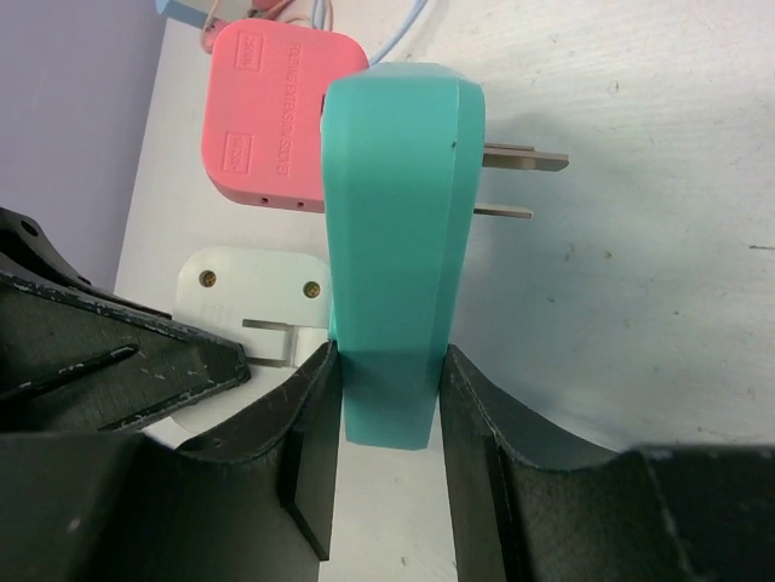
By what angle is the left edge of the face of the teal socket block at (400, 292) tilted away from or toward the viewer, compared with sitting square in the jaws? away by 2°
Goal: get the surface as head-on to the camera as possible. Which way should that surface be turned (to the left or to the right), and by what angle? turn it right by 2°
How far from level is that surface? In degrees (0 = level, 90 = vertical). 65°
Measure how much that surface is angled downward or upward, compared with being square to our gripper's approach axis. up by 6°
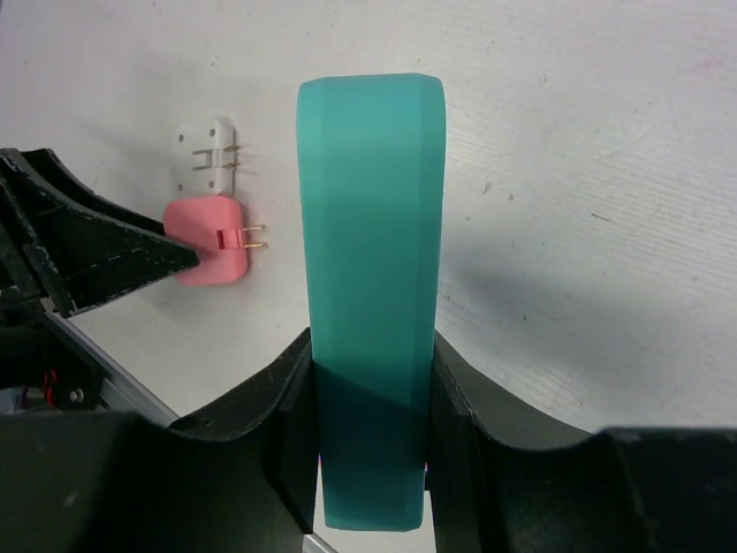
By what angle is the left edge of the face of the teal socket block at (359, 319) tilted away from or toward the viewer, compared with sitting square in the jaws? away by 1°
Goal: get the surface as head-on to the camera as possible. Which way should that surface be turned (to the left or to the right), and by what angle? turn it right by 3°
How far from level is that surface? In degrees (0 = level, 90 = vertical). 34°
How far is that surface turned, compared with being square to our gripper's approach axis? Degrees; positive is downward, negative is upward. -27
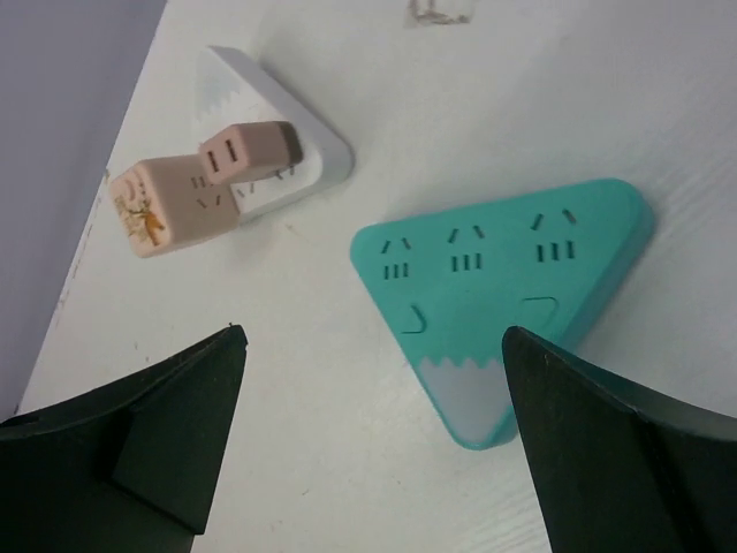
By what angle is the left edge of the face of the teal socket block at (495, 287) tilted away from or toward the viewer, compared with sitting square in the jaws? away by 36°
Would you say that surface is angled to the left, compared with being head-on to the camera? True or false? true
